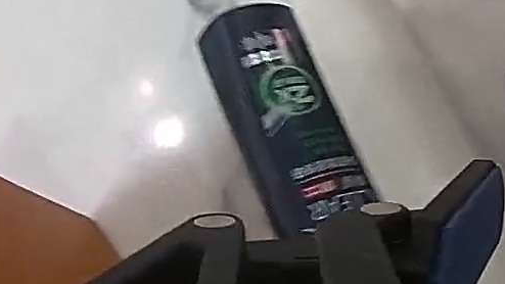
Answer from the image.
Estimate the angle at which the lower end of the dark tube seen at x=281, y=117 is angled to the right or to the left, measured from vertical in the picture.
22° right.

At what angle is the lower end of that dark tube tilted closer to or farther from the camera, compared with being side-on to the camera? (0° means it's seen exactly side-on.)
32° closer.

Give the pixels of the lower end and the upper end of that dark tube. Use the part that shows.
x=329, y=226 and x=240, y=5

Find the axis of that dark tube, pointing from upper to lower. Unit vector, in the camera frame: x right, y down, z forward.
(0.31, 0.81, -0.50)

